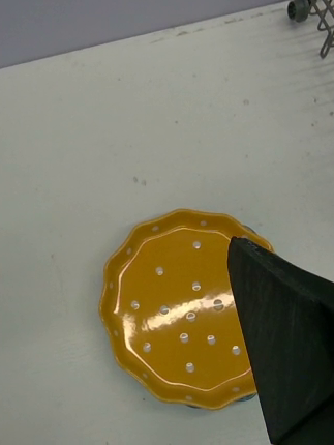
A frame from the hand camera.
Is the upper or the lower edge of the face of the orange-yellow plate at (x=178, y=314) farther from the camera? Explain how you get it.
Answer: Normal (right, down, forward): (0.09, -0.36, -0.93)
Result: The upper edge
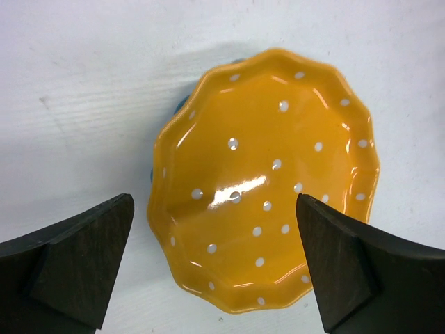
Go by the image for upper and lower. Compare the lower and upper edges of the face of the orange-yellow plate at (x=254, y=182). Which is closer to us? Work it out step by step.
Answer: Normal (right, down, forward): (0.37, 0.16, -0.92)
Result: The upper edge
